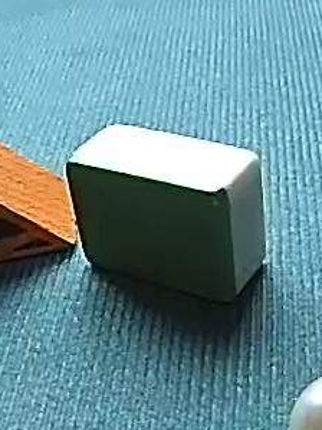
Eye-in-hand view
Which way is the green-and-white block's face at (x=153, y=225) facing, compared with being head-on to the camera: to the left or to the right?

To the left.

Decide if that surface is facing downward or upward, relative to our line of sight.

Downward.

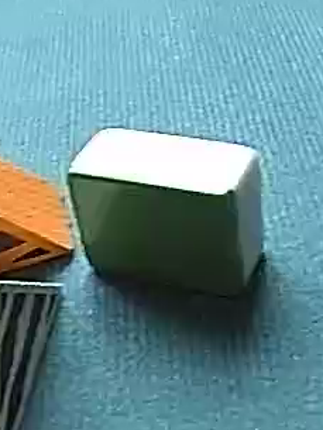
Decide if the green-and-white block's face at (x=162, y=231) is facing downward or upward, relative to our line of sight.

Downward.

